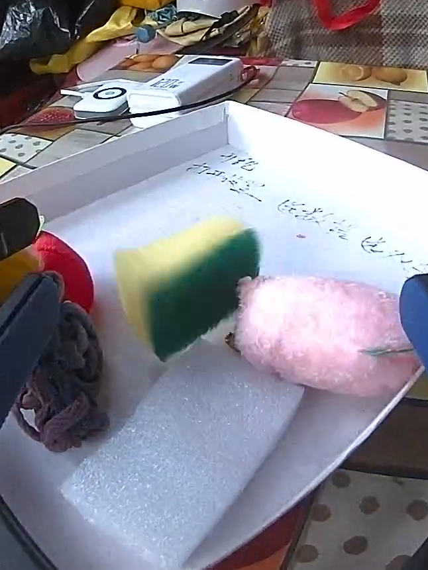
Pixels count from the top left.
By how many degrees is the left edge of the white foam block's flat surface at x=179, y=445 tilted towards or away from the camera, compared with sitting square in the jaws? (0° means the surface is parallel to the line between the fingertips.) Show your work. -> Normal (right, down, forward): [-0.06, -0.67, -0.74]
Line between the fingertips: [1.00, 0.01, -0.03]
Result: Away from the camera by 3°.
